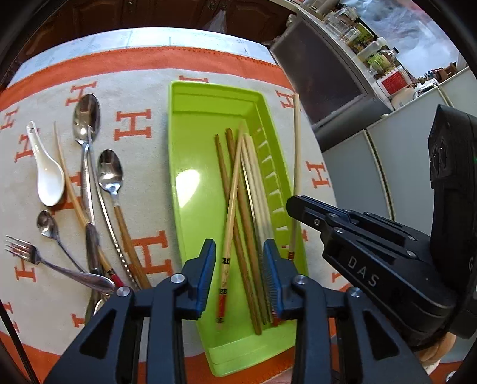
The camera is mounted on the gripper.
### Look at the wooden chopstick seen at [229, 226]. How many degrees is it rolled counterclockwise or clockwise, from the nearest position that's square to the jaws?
Clockwise by 7°

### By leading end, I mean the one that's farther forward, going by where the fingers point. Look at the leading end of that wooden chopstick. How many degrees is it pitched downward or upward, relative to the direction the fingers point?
Upward by 58°

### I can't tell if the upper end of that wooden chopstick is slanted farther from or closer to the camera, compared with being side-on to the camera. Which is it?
Farther from the camera

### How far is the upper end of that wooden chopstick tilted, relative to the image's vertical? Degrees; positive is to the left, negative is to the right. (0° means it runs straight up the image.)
-6

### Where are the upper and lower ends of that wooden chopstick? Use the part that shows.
[240, 128] and [219, 323]

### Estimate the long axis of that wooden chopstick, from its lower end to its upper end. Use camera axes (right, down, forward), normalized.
[0.10, -0.94, 0.32]

